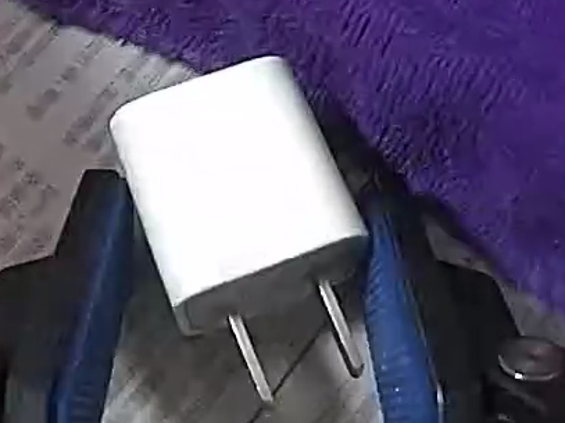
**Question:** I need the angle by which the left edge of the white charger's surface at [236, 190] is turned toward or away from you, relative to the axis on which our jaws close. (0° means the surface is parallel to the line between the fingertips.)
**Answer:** 4 degrees away from me.

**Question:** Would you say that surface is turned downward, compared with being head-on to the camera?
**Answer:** No.

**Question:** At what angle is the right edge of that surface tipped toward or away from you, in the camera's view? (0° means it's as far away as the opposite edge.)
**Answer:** 5 degrees toward me.

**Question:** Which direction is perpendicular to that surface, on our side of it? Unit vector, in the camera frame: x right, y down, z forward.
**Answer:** [-0.03, -0.35, -0.94]

